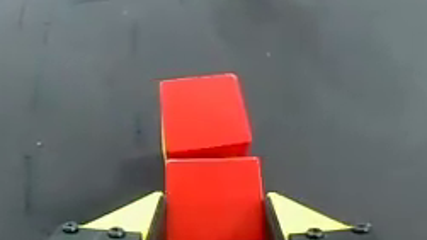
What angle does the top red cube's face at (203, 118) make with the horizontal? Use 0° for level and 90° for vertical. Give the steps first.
Normal (right, down, forward): (0.03, -0.49, -0.87)
Up: (0.06, -0.50, -0.87)
Result: 1°

